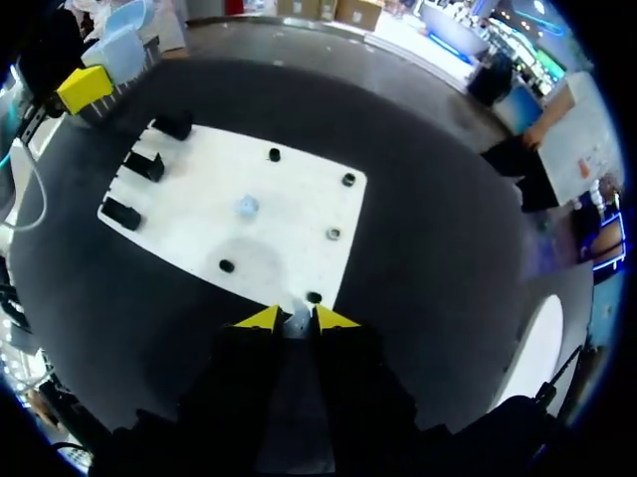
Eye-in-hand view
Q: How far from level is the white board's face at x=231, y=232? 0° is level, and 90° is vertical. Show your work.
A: Normal (right, down, forward): (0.16, -0.21, -0.96)
Up: (0.17, -0.22, -0.96)
Result: 1 deg
